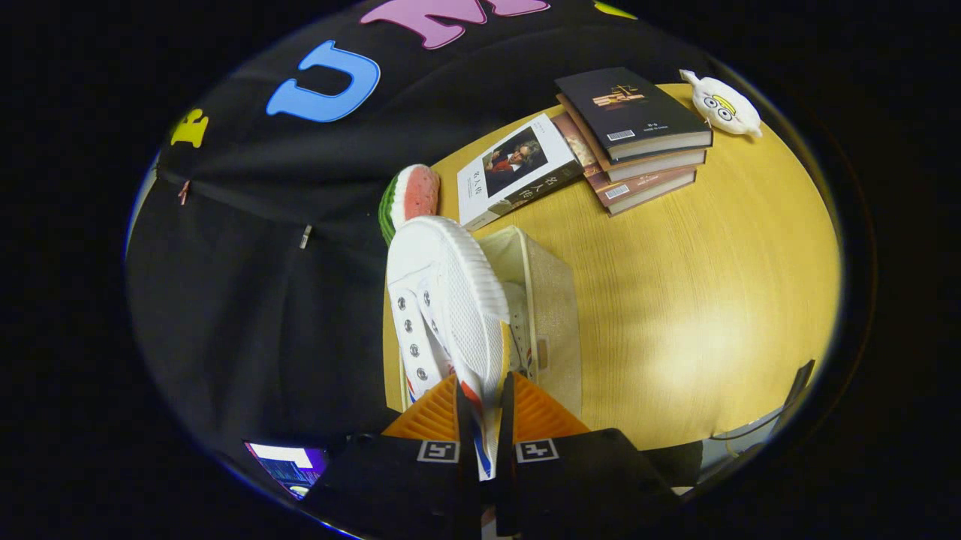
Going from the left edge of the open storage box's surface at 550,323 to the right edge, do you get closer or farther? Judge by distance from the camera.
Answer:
farther
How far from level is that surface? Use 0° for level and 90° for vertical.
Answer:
85°
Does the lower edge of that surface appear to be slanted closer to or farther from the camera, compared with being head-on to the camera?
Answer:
closer
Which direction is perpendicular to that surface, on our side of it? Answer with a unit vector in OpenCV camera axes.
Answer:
[0.81, -0.19, -0.55]
